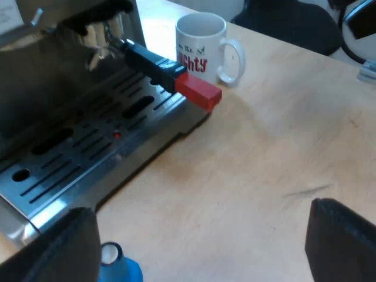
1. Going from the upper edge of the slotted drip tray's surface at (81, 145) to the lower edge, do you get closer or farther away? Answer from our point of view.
closer
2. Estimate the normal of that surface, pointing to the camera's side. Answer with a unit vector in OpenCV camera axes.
[0.00, -0.70, -0.71]
